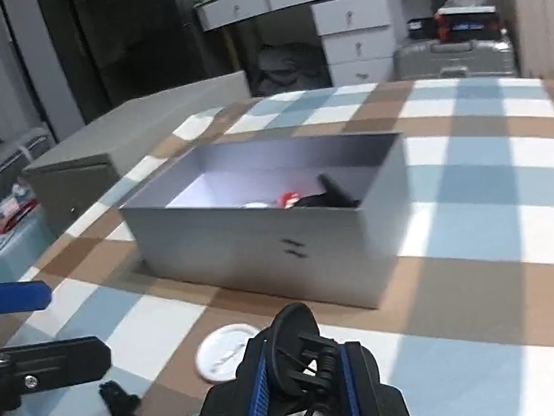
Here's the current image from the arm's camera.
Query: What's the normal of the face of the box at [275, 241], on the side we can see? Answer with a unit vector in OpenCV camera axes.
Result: x=-0.45, y=0.54, z=-0.71
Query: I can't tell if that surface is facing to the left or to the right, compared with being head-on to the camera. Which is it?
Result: Left.
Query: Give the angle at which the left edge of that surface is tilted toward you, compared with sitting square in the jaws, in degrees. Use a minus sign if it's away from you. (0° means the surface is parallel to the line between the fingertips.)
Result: -23
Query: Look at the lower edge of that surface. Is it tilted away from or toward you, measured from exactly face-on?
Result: Away.
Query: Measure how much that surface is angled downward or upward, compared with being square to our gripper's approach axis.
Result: Down by 27 degrees.
